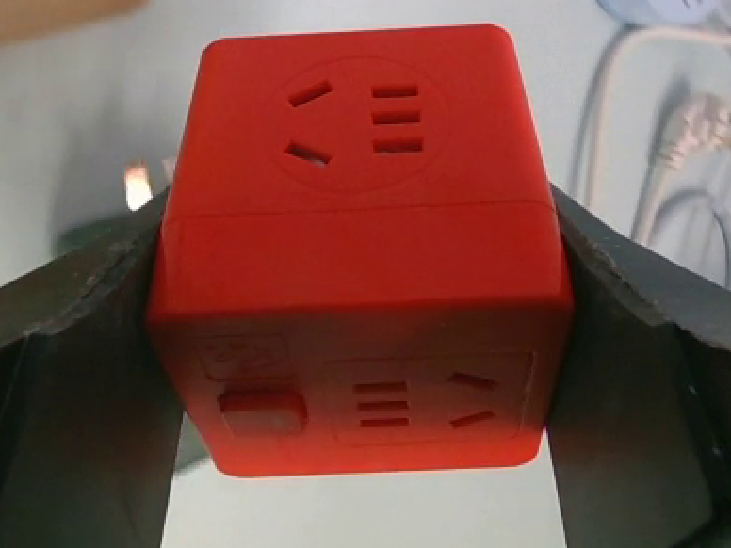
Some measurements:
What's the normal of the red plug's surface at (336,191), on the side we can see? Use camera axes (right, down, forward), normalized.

x=-0.06, y=-0.49, z=-0.87

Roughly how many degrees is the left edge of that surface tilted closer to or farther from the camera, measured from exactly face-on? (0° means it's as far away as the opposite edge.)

Farther by 6 degrees.

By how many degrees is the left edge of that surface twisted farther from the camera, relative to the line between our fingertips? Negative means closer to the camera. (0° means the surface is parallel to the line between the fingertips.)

2

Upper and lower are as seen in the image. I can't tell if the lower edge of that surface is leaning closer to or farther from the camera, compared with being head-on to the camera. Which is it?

Closer.

